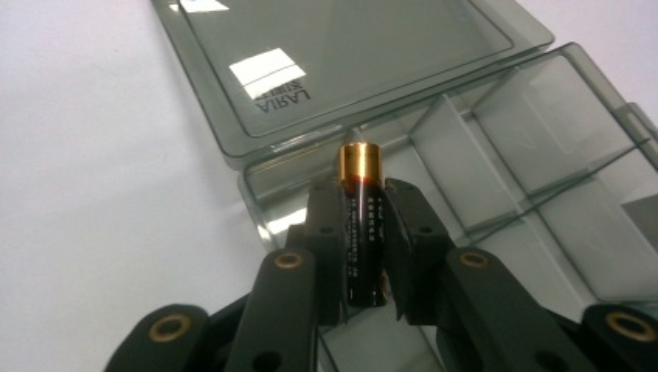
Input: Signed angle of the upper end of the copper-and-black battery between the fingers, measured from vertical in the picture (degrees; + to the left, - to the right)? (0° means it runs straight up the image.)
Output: 1
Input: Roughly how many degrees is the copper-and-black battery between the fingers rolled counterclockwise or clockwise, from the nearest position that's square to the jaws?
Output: 0°.
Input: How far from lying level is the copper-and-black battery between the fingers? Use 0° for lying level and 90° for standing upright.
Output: 7°.
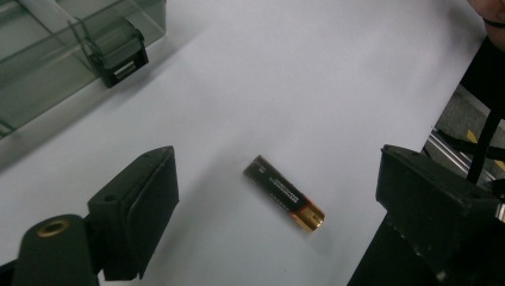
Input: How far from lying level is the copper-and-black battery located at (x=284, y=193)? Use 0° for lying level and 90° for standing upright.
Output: 1°.
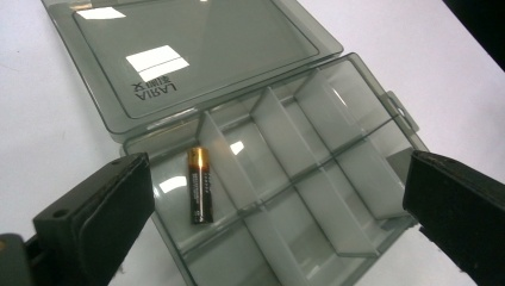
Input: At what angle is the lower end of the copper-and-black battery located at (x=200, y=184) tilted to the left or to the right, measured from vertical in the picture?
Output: 3° to the right.
